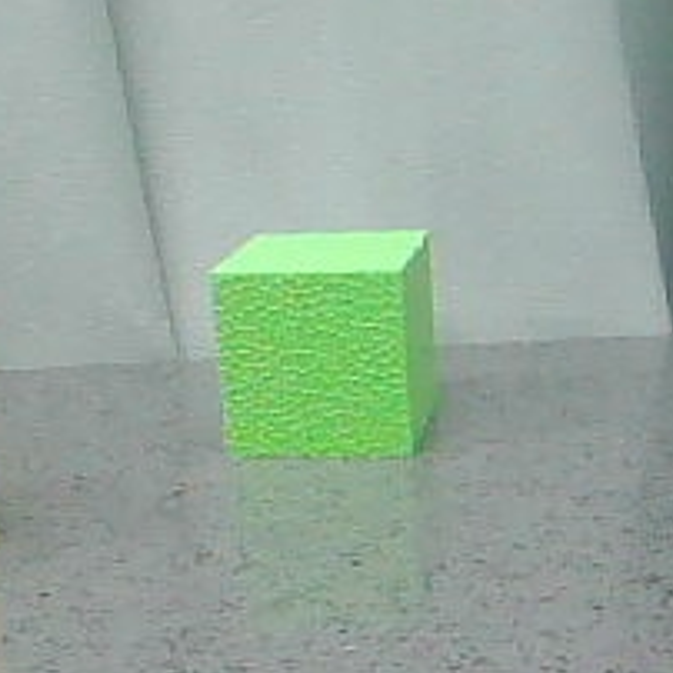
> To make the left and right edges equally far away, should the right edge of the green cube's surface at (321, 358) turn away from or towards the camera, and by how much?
turn it away from the camera by 11 degrees
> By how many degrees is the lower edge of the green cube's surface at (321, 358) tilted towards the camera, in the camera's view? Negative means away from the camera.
-15
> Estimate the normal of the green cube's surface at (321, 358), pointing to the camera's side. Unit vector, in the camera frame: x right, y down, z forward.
(-0.18, 0.24, -0.96)
